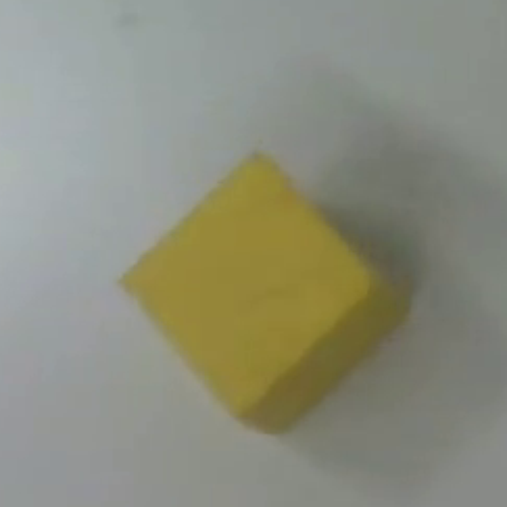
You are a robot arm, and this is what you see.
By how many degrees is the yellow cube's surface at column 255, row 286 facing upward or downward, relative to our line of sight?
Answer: 12 degrees up
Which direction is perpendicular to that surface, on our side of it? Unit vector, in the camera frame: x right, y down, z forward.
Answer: x=-0.24, y=-0.22, z=-0.94
